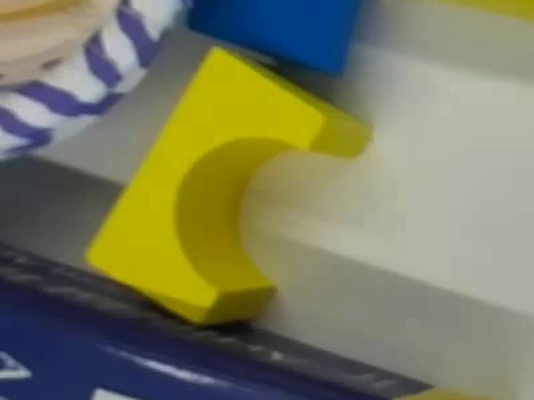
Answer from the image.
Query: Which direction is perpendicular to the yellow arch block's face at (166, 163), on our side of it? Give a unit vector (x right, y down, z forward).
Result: (-0.38, -0.05, -0.92)
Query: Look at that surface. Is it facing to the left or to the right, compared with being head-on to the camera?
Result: to the left
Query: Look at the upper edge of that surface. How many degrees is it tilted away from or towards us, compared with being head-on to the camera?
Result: 4 deg away from us
